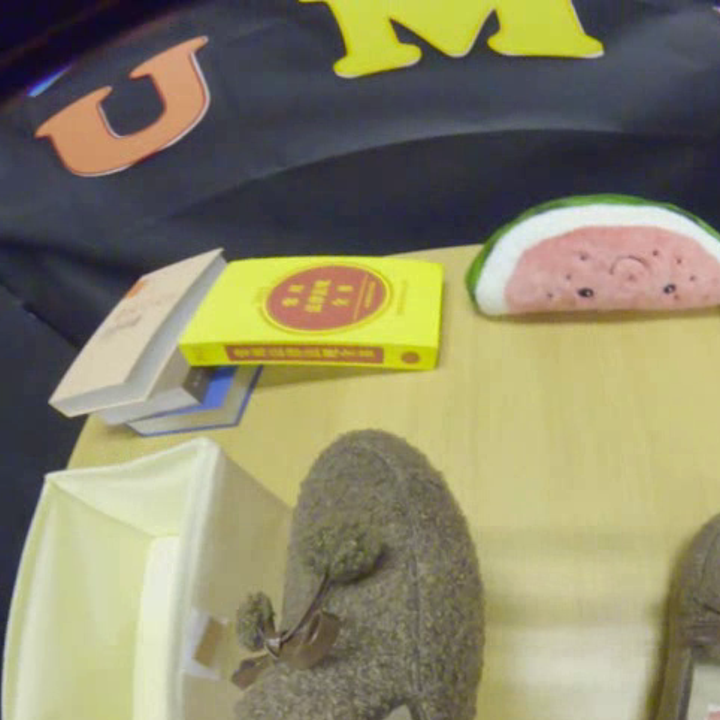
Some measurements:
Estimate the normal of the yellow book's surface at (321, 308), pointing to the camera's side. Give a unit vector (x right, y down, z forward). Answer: (-0.02, -0.68, -0.73)
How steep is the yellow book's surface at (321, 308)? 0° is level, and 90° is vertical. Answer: 16 deg
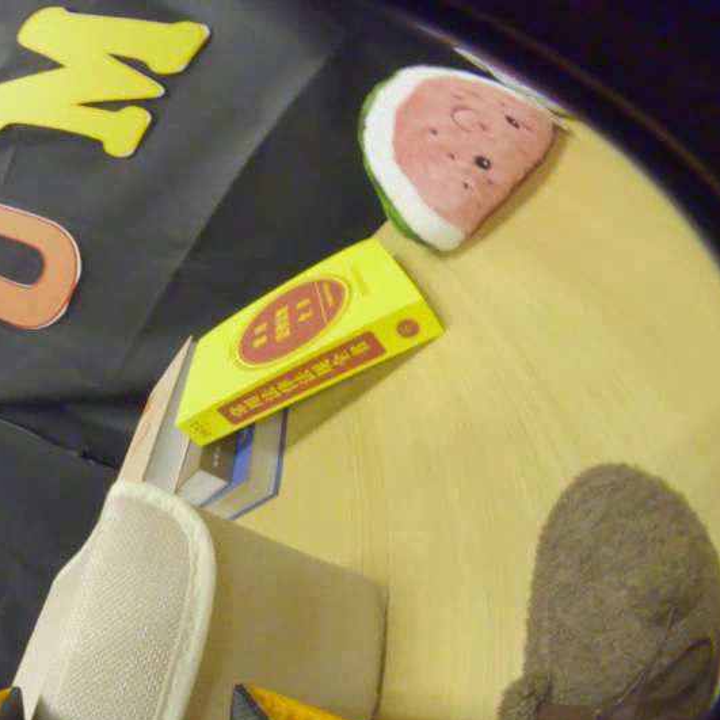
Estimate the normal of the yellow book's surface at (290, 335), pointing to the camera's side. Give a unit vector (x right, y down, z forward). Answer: (-0.49, -0.67, -0.56)
